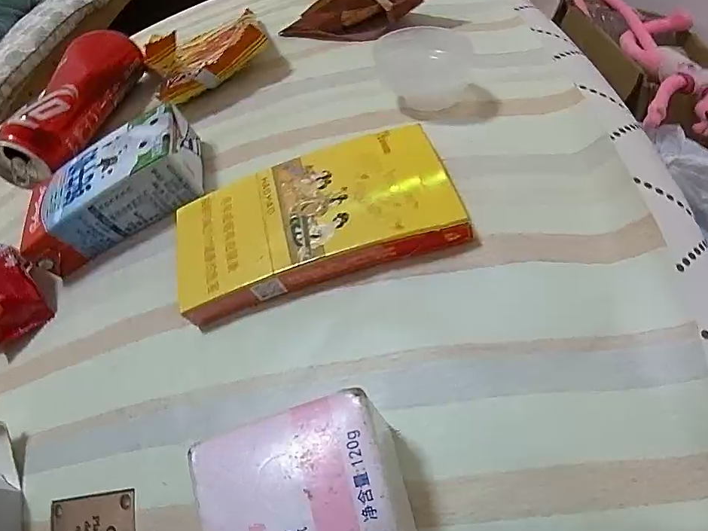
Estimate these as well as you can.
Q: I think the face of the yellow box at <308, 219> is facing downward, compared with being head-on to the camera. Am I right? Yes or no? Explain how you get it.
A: Normal (right, down, forward): [-0.24, -0.52, -0.82]
Result: No.
